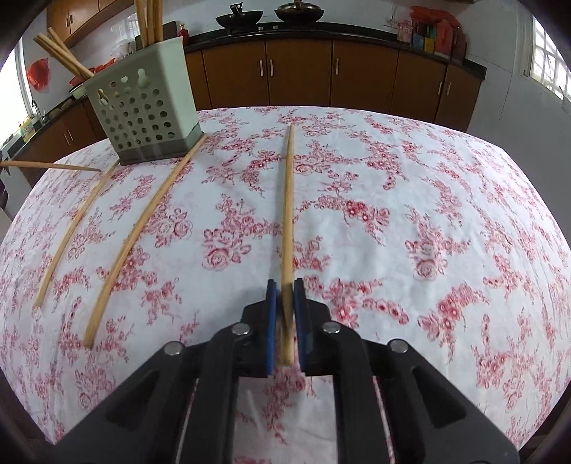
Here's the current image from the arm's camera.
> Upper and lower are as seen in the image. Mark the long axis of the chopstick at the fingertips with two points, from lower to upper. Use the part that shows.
[284, 365] and [290, 123]
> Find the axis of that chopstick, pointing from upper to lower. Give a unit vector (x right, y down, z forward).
(-0.02, 0.77, -0.63)
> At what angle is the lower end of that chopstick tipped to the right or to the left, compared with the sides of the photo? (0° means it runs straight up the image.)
left by 1°
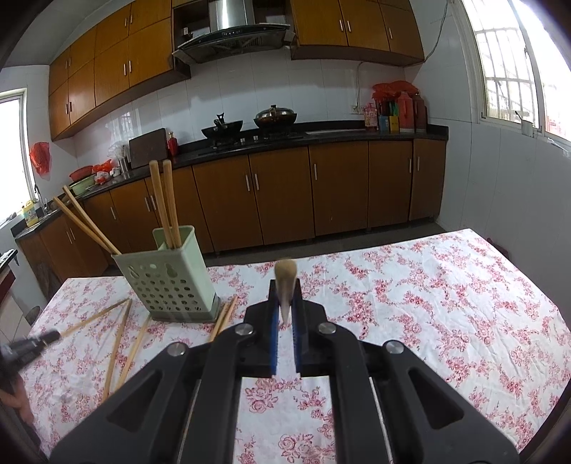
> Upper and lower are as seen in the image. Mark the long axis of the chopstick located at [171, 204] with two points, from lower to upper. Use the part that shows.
[179, 247] and [166, 159]
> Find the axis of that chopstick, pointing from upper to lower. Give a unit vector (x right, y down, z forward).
(-0.25, 0.63, 0.73)
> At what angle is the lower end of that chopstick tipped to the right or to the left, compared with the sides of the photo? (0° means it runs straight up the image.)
right by 8°
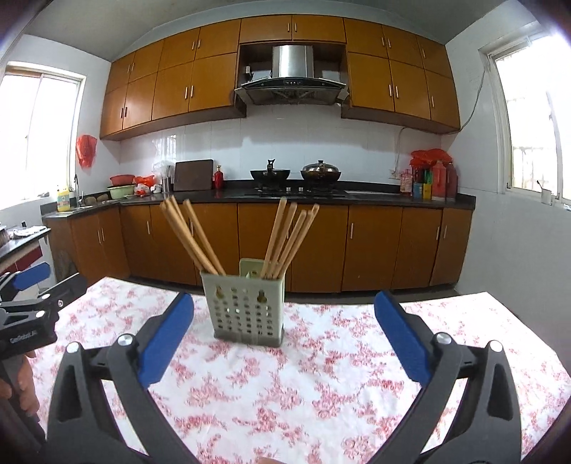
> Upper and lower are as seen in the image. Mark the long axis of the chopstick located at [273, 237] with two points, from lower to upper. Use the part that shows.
[262, 278] and [284, 197]
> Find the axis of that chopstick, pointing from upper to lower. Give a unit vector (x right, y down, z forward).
(-0.24, 0.74, 0.63)
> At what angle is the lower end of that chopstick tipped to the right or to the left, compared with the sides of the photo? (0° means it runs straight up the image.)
left by 16°
